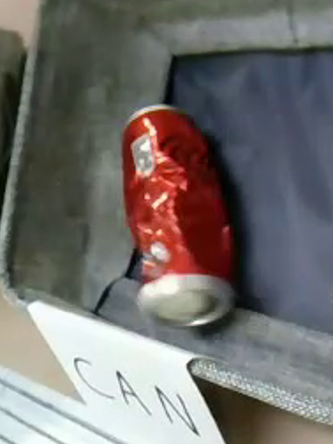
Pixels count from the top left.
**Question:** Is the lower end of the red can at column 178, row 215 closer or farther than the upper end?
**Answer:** Closer.

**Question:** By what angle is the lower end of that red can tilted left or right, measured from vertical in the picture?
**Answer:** Right by 8°.

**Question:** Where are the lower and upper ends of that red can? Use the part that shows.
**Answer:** column 190, row 326 and column 160, row 105

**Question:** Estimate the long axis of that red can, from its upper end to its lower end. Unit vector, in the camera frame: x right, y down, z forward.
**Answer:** [0.10, 0.90, -0.43]

